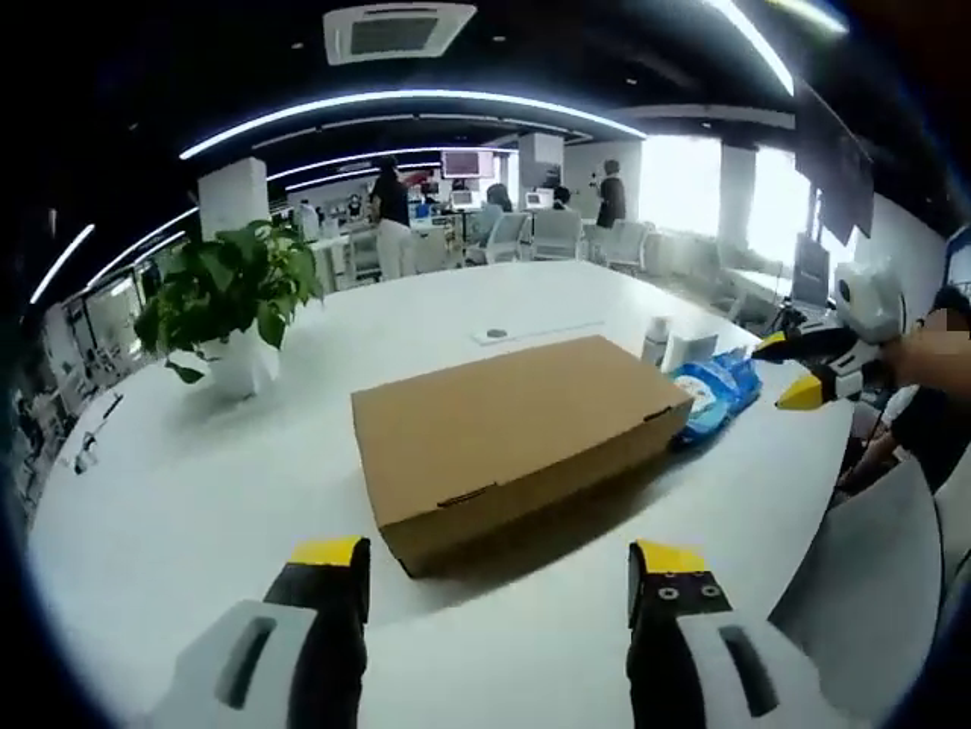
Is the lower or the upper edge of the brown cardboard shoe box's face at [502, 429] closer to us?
Lower

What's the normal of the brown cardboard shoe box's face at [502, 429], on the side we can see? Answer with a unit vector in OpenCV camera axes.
[-0.03, -0.86, -0.51]

